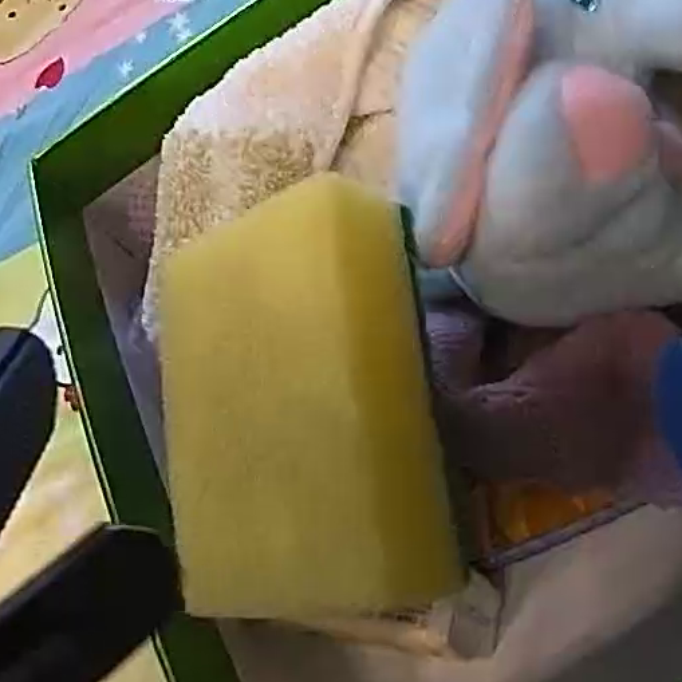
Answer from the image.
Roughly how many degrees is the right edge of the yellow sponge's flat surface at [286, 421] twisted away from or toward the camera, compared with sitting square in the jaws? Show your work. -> Normal (right, down, forward): x=-0.64, y=-0.10, z=-0.76
Line between the fingertips: x=1.00, y=0.01, z=-0.03
Result: Toward the camera by 38 deg.
